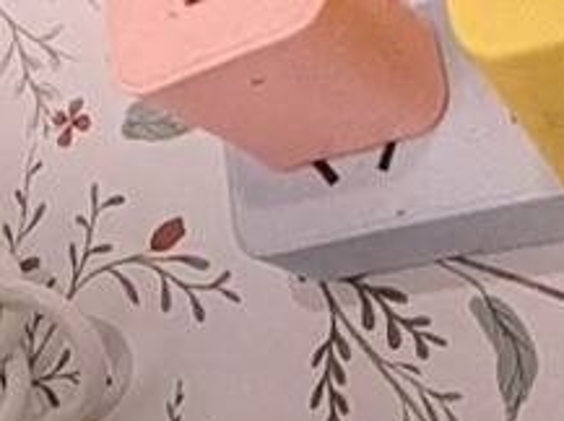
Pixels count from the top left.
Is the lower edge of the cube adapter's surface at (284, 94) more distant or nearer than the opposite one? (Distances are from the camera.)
More distant.
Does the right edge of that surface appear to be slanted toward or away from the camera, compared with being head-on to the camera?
Away from the camera.
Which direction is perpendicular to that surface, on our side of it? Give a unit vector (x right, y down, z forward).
[0.07, 0.93, -0.36]
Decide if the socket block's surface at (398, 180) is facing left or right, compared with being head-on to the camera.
Left.
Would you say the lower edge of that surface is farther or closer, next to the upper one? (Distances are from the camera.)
Closer.
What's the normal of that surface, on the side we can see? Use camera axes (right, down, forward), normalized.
[-0.52, -0.26, -0.81]
